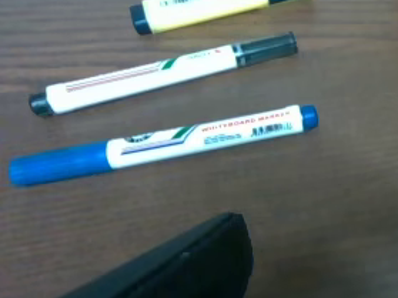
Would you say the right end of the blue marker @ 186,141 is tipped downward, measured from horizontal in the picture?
no
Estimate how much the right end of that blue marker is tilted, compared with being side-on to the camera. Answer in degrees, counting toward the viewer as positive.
12
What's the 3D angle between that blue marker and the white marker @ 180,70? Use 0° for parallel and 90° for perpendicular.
9 degrees
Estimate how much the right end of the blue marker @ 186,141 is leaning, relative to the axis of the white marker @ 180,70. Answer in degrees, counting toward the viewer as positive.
6
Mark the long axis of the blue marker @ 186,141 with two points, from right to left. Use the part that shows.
317,116 and 9,175
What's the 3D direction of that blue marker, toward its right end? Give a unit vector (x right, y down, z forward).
(0.97, -0.18, -0.18)
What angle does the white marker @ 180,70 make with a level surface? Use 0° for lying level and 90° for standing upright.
1 degree
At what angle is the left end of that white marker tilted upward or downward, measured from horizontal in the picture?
14 degrees down
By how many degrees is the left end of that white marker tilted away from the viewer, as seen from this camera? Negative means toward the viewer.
4
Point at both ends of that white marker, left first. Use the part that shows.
30,106 and 295,41
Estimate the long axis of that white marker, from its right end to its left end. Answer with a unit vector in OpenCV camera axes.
(-0.95, 0.30, 0.08)
